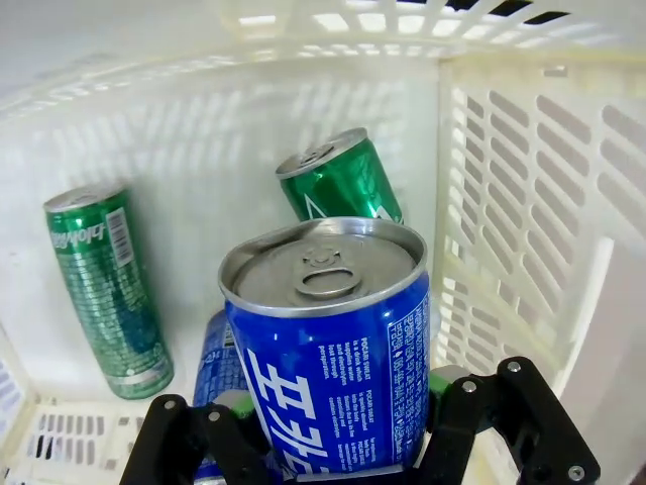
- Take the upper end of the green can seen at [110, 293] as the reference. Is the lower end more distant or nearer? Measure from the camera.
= More distant.
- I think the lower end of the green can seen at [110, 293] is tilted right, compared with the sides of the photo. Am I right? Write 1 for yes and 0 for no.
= 1
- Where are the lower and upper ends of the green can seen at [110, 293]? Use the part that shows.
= [149, 396] and [83, 186]
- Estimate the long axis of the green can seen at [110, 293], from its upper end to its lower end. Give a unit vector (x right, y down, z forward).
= [0.04, 0.92, 0.38]
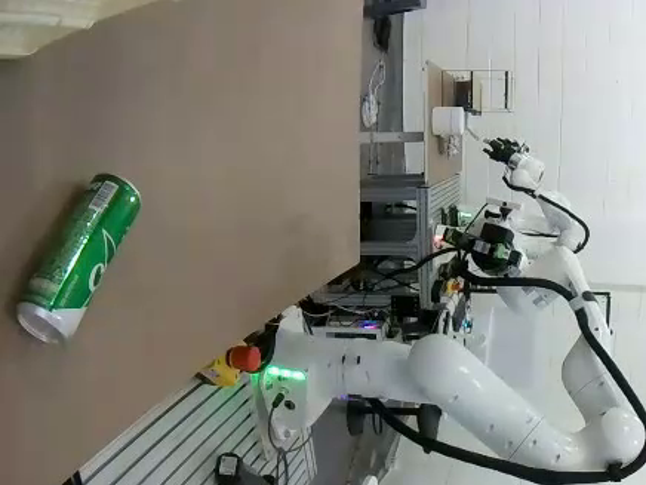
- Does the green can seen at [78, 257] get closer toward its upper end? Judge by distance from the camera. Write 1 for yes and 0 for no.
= 0
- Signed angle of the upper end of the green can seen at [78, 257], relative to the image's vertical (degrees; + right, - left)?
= 28
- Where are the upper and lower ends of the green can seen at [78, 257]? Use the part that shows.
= [124, 179] and [38, 339]
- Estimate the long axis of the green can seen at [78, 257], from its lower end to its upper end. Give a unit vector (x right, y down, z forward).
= [0.26, -0.76, 0.60]
